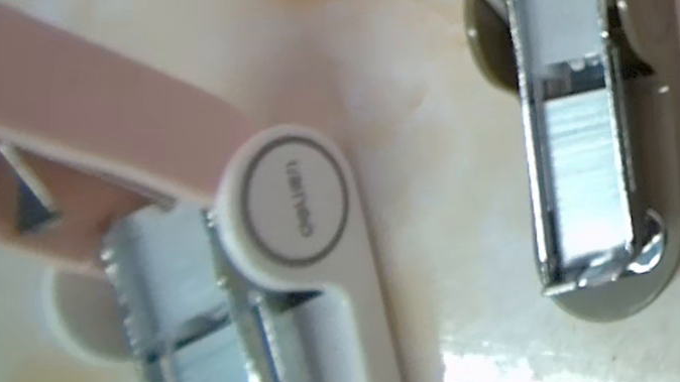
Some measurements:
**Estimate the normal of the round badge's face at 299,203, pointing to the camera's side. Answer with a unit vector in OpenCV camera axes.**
(0.73, -0.29, -0.63)

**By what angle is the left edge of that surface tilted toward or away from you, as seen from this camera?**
toward me by 47 deg

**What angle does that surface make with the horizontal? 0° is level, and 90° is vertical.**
88 deg

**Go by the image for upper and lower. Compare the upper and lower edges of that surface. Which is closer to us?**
the lower edge

